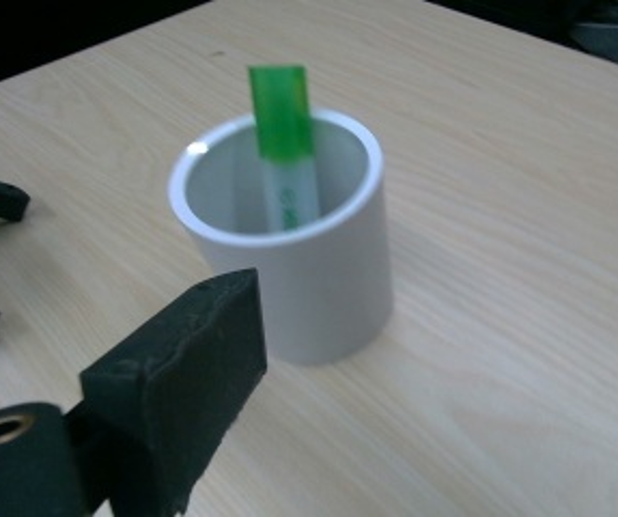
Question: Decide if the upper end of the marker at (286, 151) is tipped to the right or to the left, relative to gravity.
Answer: to the right

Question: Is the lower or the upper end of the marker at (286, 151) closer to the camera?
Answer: the upper end

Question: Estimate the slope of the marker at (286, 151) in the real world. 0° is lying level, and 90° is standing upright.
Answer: 74°

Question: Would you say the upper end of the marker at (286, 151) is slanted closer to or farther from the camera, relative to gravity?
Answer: farther from the camera

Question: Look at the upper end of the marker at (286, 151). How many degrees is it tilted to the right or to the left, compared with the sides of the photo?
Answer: to the left by 5°

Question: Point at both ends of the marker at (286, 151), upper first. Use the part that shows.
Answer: (279, 65) and (294, 230)

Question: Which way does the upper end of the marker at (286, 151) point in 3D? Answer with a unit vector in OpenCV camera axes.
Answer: (-0.06, -0.82, -0.57)

